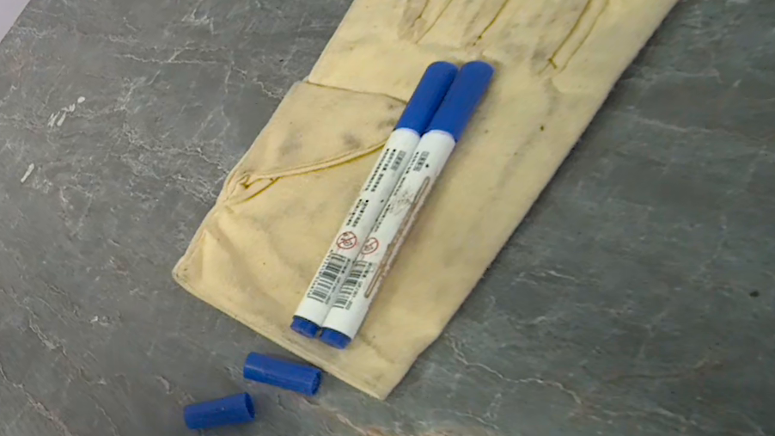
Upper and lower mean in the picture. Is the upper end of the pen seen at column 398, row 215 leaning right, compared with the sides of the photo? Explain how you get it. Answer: Ends: upper column 481, row 61; lower column 329, row 344
Result: yes
